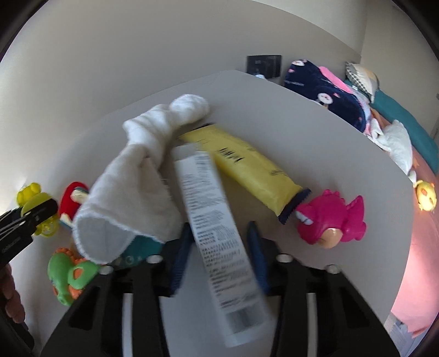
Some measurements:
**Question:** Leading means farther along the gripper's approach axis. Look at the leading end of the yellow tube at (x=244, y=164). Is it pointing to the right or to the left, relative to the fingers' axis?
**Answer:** Left.

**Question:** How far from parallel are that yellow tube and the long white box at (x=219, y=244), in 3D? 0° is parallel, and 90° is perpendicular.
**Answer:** 21 degrees.

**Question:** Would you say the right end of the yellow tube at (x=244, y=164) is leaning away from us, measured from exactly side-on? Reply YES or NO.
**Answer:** NO

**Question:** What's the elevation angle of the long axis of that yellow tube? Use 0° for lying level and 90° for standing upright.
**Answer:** 2 degrees.

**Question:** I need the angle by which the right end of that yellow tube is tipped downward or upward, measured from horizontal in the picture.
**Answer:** Down by 38 degrees.

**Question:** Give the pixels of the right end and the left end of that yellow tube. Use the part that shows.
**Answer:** (x=297, y=208) and (x=189, y=122)

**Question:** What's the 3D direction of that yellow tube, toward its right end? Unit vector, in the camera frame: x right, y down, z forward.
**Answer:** (0.62, 0.59, -0.52)

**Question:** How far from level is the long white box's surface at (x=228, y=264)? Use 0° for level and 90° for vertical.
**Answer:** 3 degrees.

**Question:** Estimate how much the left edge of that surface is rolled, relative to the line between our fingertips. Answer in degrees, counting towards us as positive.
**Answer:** -3

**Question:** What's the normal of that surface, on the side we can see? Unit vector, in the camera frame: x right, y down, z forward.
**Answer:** (-0.05, -0.58, -0.81)

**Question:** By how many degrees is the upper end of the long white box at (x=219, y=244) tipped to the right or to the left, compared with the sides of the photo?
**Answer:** Left by 19 degrees.

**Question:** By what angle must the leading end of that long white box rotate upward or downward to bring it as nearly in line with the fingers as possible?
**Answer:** Turn it down by 42 degrees.

